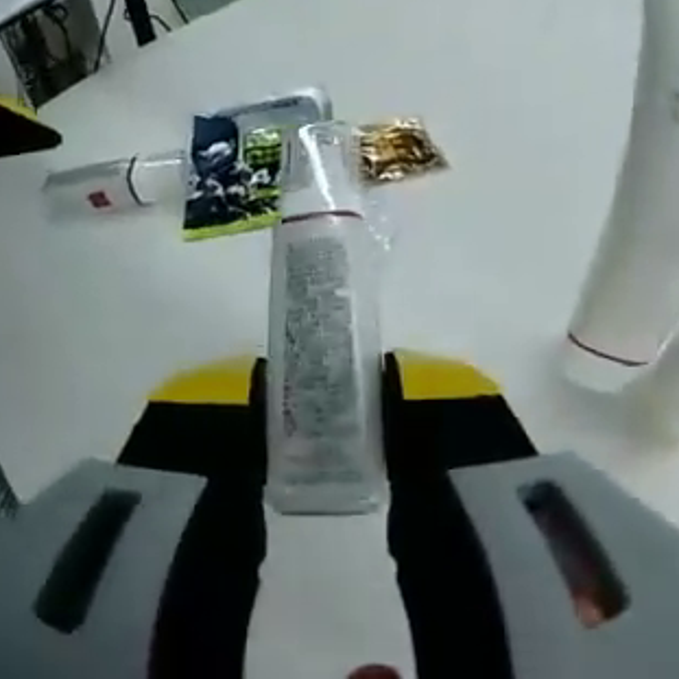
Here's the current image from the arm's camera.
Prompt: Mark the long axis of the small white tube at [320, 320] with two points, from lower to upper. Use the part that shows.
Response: [326, 514] and [316, 123]

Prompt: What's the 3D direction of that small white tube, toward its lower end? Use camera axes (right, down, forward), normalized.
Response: (0.04, 0.92, -0.39)

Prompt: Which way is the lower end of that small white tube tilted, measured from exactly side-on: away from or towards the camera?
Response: Towards.

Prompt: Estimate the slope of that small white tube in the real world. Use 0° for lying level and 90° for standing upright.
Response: 7 degrees.

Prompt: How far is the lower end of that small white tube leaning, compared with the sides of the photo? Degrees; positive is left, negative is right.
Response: -1

